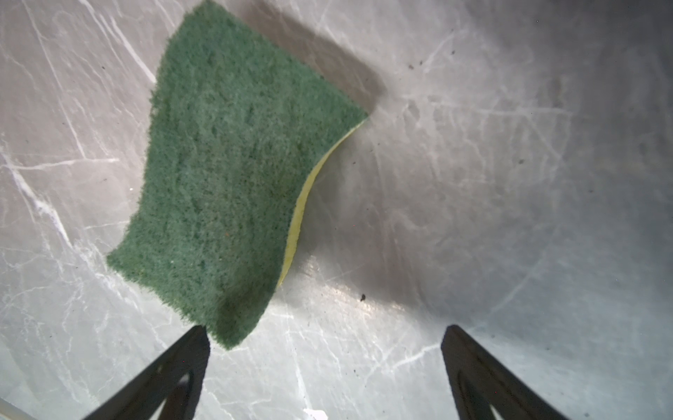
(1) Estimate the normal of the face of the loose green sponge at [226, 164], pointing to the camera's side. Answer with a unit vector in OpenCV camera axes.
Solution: x=-0.15, y=0.20, z=-0.97
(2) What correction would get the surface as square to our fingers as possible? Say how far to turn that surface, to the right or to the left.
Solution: turn it to the right by 12 deg
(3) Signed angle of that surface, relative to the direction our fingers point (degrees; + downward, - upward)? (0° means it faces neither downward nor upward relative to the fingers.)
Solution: -16
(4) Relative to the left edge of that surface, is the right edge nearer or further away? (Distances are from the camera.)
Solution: nearer
